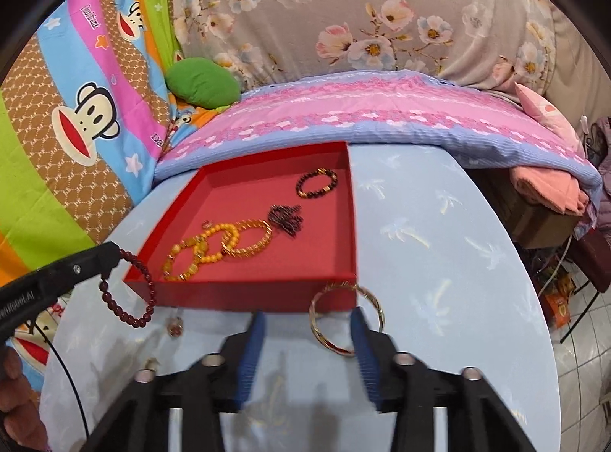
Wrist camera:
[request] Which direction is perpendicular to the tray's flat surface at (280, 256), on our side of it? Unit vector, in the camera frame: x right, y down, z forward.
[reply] [-0.18, -0.74, -0.65]
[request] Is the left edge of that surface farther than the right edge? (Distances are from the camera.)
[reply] Yes.
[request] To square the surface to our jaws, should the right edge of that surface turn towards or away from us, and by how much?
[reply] Turn it 11° away from us.
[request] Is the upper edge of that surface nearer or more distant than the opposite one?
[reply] More distant.
